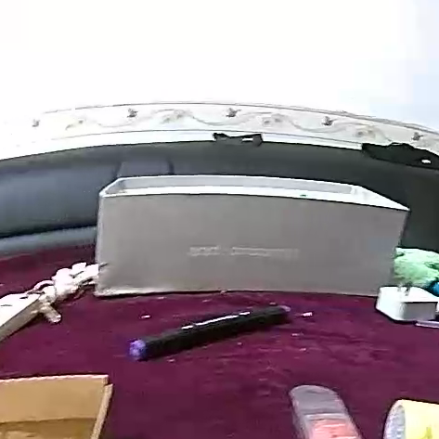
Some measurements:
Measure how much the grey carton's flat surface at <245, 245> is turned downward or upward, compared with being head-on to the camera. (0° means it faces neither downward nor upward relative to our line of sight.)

15 deg down.

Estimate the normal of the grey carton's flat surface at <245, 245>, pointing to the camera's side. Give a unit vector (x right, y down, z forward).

(0.06, 0.21, -0.98)

